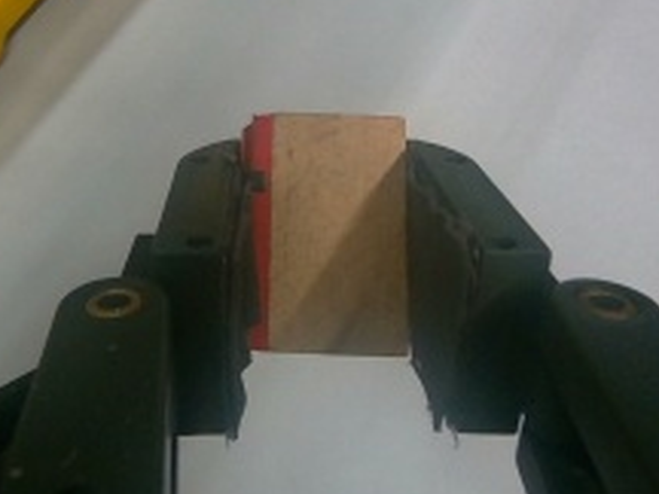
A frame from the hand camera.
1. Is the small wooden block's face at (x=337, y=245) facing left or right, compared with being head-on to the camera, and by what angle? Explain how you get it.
Normal (right, down, forward): x=0.16, y=0.09, z=-0.98
Result: Right by 10 deg
